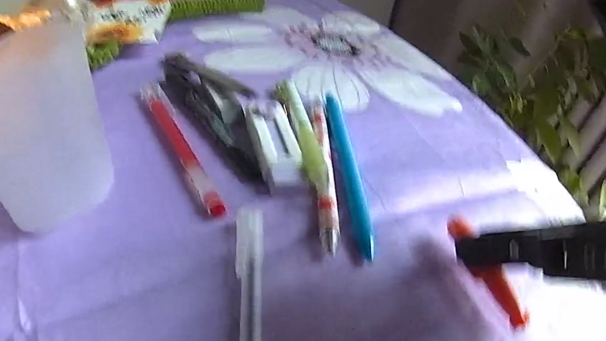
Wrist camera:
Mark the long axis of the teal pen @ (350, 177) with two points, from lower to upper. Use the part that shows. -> (369, 261) and (327, 94)
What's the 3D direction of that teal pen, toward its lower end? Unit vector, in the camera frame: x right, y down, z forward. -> (0.09, 0.68, -0.72)
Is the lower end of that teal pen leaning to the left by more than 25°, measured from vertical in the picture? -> No.
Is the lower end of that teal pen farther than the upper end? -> No.
